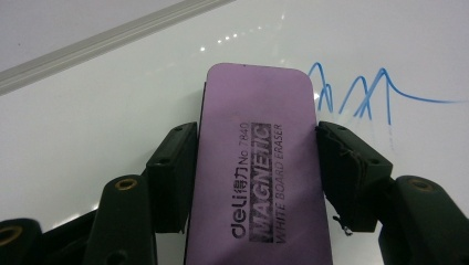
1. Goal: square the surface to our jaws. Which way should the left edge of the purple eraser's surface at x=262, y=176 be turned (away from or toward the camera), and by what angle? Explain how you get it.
Normal (right, down, forward): (0.06, -0.42, -0.90)
Line between the fingertips: (1.00, 0.01, 0.00)
Result: Turn it 4 deg away from the camera.
